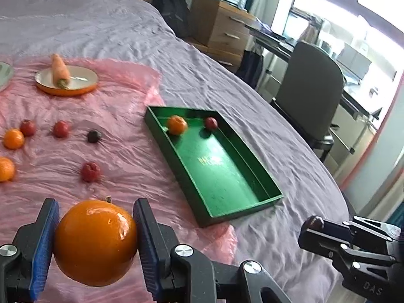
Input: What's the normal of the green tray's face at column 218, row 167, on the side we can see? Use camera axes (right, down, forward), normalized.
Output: (0.42, -0.72, -0.55)
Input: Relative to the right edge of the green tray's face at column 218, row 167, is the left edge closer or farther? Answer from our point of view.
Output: Closer
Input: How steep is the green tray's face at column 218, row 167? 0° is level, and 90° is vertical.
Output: 1 degree
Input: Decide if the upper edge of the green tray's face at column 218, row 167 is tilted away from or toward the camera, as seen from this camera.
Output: Away
